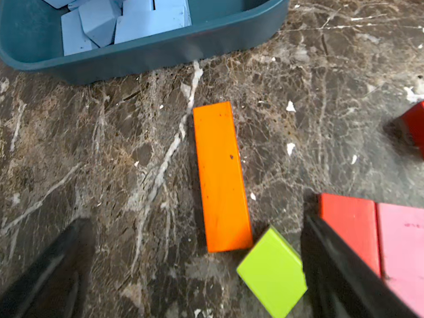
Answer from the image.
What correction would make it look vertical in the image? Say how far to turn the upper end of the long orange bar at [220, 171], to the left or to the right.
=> Turn it 6 degrees right.
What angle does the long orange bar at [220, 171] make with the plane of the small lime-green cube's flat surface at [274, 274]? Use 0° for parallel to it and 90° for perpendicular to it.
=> 0 degrees.
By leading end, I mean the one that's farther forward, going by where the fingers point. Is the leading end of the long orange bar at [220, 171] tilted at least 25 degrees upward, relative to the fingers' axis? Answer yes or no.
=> Yes.
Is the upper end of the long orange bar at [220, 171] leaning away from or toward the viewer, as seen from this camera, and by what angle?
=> 6 degrees away.
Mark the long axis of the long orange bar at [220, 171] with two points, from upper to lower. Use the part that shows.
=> [213, 103] and [228, 251]
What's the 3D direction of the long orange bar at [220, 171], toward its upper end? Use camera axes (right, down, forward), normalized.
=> [-0.09, -0.99, 0.14]
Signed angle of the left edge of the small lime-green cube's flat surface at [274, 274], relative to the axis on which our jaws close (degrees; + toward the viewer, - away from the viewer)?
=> -13
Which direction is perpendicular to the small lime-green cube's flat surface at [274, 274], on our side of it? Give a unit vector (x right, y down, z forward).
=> [-0.17, -0.13, -0.98]
